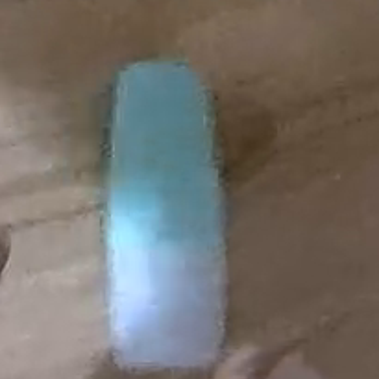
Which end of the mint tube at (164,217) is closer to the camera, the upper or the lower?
the lower end

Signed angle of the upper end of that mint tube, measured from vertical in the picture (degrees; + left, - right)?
2

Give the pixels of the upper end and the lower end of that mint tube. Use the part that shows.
(158,60) and (167,372)

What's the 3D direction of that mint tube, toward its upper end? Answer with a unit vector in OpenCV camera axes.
x=-0.07, y=-0.95, z=0.29

